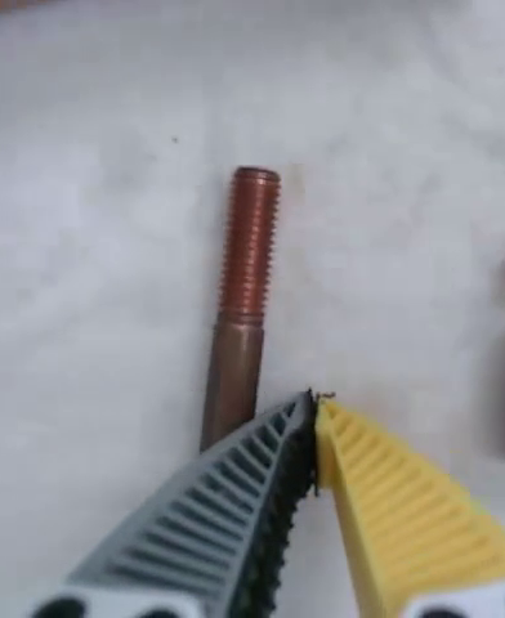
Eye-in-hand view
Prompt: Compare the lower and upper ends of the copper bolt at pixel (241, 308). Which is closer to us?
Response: the upper end

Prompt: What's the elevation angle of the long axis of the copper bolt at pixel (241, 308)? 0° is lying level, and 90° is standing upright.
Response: 0 deg

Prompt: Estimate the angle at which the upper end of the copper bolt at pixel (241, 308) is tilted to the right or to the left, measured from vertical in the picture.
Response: 6 deg to the right

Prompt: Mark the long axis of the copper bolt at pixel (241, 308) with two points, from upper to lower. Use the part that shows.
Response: (256, 167) and (226, 450)

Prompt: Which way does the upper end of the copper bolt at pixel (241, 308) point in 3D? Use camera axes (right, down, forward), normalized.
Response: [0.11, -0.98, -0.19]

